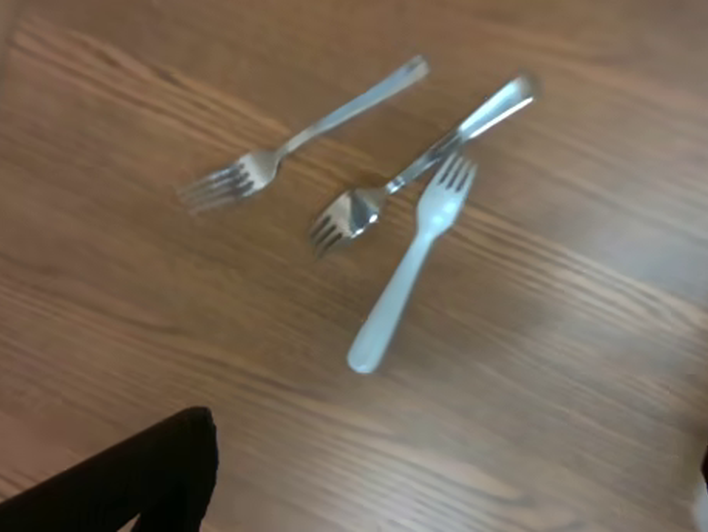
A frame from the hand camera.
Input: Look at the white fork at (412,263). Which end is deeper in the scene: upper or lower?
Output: Lower
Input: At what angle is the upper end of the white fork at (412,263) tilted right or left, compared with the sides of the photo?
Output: 27° right
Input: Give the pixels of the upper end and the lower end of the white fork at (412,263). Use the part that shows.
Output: (465,157) and (357,371)
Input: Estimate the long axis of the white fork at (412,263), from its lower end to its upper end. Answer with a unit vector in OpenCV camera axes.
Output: x=0.42, y=-0.88, z=-0.21
